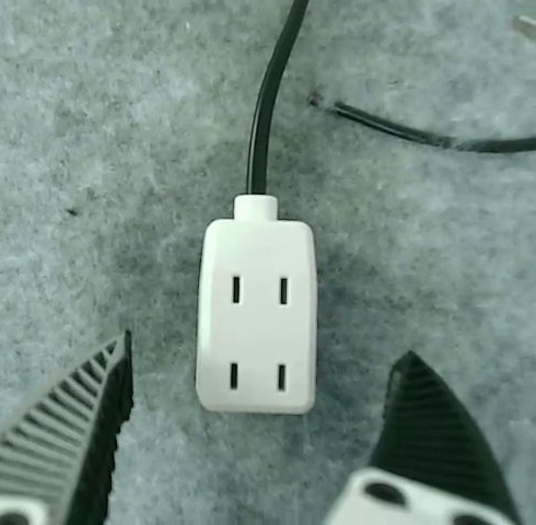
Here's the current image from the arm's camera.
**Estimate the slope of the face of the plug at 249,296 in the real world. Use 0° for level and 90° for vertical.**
10°

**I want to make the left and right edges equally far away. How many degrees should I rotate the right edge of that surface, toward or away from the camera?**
turn it toward the camera by 3°

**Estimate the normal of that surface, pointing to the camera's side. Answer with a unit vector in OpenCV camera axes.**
(0.08, -0.19, -0.98)

